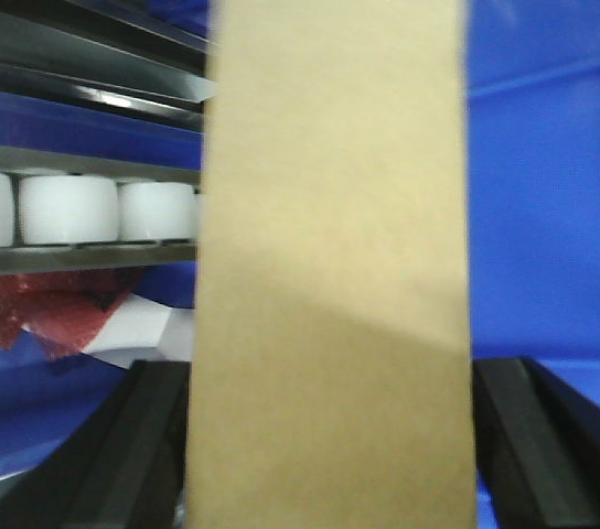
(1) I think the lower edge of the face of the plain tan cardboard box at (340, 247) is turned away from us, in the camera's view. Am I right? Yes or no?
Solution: no
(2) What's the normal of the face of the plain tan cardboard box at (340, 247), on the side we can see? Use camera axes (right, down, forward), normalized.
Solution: x=-0.11, y=-0.13, z=-0.99
